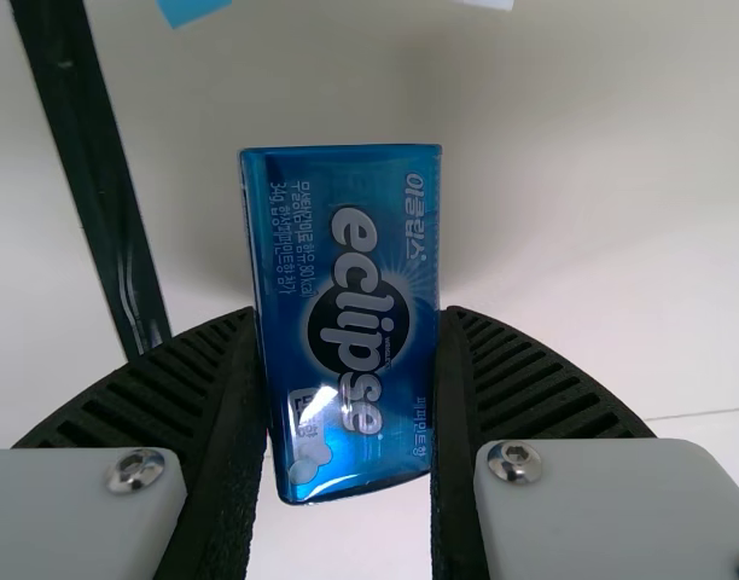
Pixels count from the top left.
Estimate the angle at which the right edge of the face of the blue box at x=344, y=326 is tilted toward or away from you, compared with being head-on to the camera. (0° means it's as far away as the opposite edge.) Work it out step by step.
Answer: Normal (right, down, forward): x=0.16, y=0.22, z=-0.96
Result: 7° away
